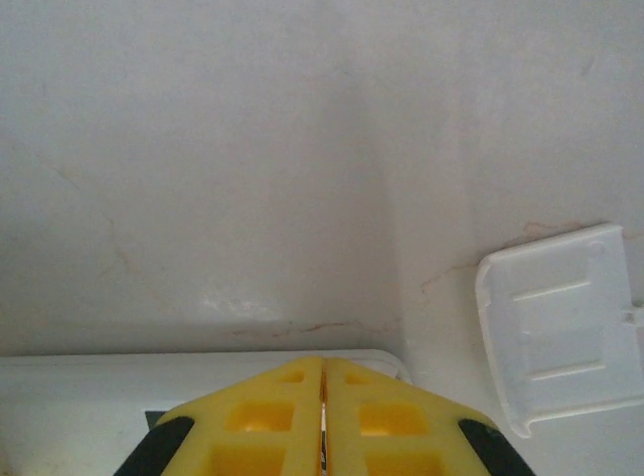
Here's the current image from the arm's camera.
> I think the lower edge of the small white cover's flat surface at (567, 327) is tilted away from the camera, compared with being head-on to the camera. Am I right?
yes
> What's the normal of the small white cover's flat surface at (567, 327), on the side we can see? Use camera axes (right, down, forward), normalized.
[-0.13, 0.29, -0.95]
